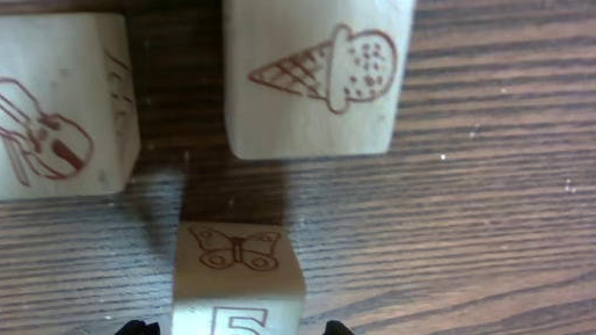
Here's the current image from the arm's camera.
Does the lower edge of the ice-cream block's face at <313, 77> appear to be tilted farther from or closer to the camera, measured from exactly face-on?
farther from the camera
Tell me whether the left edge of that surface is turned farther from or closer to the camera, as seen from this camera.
closer to the camera
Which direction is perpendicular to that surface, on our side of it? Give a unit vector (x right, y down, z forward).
(0.24, 0.35, -0.90)
